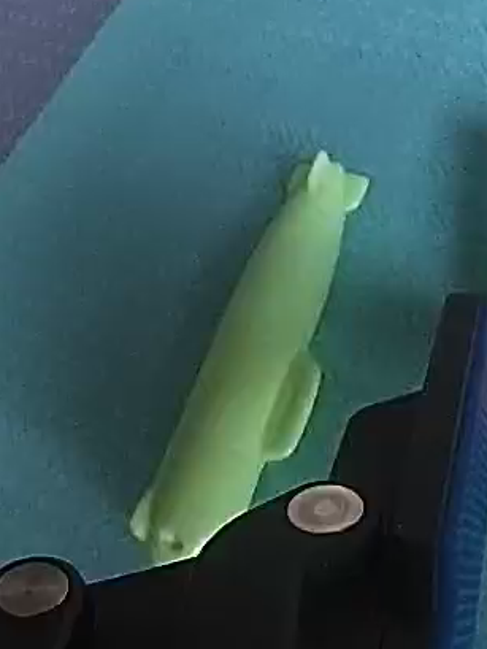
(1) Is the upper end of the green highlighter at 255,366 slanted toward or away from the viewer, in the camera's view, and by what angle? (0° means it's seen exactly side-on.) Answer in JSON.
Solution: {"direction": "away", "degrees": 17}
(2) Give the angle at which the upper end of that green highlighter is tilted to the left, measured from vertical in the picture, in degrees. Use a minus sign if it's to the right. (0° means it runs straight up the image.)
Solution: -22
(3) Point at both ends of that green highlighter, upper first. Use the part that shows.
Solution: 341,161 and 175,571
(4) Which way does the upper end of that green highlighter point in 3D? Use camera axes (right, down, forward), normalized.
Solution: (0.39, -0.87, 0.31)
